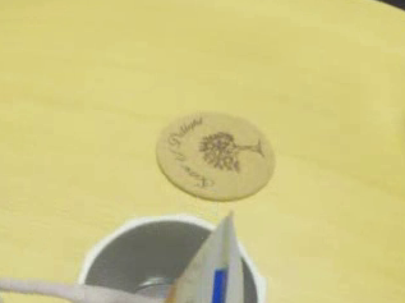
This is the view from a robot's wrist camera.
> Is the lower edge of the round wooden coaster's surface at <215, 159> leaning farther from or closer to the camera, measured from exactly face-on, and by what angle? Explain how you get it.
Normal (right, down, forward): x=0.07, y=-0.63, z=-0.77
Result: closer by 38°
